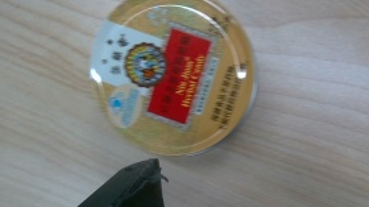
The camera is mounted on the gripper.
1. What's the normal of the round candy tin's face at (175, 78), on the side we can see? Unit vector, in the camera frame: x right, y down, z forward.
[-0.24, -0.06, -0.97]
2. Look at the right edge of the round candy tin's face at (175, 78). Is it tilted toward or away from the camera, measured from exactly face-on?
Toward.
